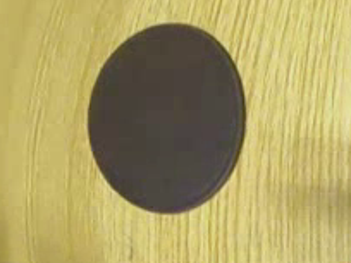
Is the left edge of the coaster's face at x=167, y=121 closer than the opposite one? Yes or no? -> No.
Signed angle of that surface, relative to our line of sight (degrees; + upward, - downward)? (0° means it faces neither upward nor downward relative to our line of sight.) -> 10
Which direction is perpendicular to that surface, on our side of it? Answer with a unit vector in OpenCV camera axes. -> (-0.62, -0.11, -0.78)
